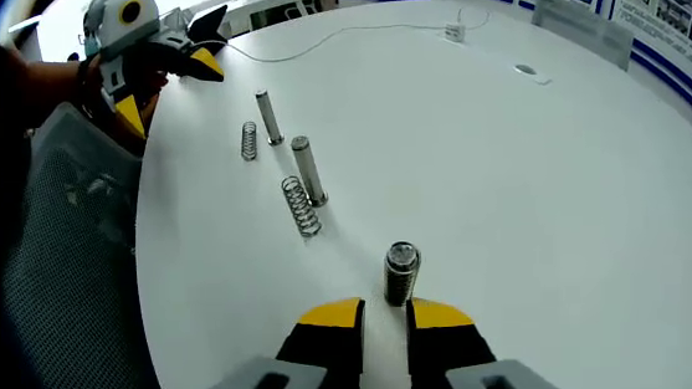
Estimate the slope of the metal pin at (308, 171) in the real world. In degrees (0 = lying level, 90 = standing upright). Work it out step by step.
Ends: upper (297, 136); lower (320, 205)
Axis, lower to upper (right, down, forward): x=-0.13, y=-0.62, z=-0.77
Up: x=-0.12, y=-0.64, z=-0.76
Result: 89 degrees
